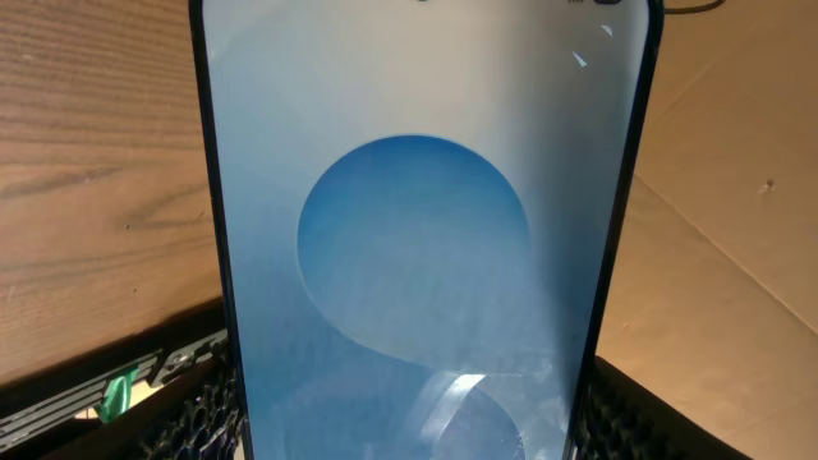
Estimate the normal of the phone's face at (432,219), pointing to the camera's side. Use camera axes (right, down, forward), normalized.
[0.00, 0.30, -0.95]

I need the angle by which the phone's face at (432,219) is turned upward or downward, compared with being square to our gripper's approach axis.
up by 9 degrees

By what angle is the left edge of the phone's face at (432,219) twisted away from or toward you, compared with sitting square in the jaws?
0 degrees

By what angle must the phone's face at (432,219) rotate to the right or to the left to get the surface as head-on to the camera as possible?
turn it left by 3 degrees

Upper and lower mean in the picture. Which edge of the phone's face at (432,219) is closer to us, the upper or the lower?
upper

